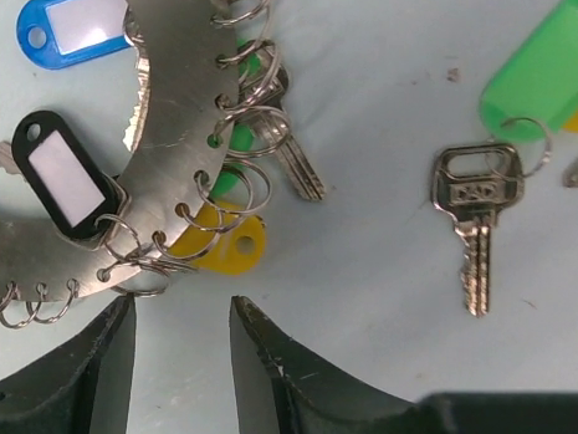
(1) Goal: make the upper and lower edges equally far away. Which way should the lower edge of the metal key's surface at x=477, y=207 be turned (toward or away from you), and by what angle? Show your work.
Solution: Normal (right, down, forward): x=0.04, y=0.09, z=-0.99
Result: turn it 5 degrees toward me
